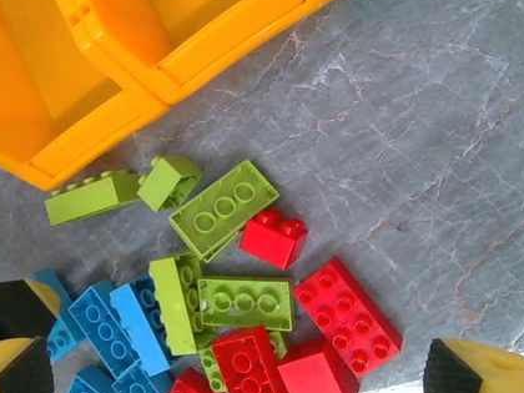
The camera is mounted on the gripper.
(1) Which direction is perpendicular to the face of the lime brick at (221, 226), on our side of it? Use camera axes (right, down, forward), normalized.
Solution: (0.22, -0.36, -0.91)
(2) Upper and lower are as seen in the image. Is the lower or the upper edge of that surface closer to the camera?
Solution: lower
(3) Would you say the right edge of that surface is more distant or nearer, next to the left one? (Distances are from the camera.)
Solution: more distant
